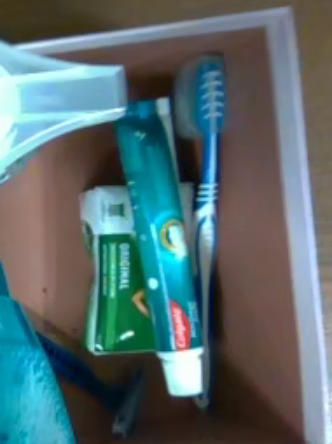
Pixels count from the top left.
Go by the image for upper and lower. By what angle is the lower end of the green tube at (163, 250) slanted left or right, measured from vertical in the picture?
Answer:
10° right
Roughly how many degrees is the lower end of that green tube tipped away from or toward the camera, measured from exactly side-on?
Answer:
2° toward the camera
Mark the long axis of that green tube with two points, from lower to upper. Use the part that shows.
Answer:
(189, 396) and (136, 102)
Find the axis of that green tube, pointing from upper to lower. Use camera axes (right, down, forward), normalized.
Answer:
(0.19, 0.98, -0.08)
